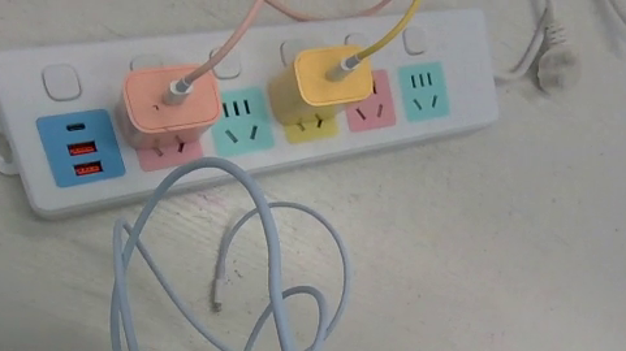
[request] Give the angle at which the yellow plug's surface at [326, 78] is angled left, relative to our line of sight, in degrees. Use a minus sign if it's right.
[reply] -25
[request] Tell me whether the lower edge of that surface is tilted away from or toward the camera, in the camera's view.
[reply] toward
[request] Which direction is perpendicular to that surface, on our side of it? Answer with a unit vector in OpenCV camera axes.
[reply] [0.38, -0.08, -0.92]
